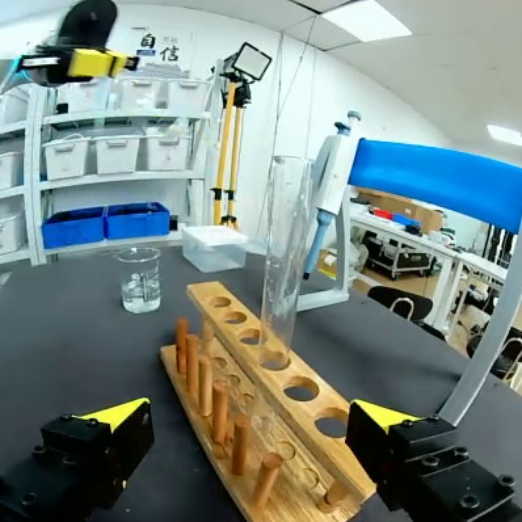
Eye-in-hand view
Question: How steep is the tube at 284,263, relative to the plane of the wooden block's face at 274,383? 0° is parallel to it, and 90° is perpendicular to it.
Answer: 89°

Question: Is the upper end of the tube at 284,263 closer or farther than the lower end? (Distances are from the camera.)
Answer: Closer

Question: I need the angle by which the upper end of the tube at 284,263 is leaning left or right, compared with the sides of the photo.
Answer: 6° right

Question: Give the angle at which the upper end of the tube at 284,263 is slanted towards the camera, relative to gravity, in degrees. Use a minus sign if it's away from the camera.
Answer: 0

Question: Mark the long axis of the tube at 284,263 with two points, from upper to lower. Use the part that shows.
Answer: 294,157 and 271,369

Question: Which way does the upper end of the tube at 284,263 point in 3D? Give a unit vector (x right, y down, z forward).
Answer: [0.08, -0.95, -0.31]

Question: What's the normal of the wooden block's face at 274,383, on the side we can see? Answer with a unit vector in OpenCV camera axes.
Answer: [0.07, -0.95, -0.32]

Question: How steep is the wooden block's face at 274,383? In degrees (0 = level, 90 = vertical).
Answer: 1°

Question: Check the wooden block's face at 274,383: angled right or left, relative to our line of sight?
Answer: Right

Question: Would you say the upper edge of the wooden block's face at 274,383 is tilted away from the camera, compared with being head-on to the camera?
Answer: Yes

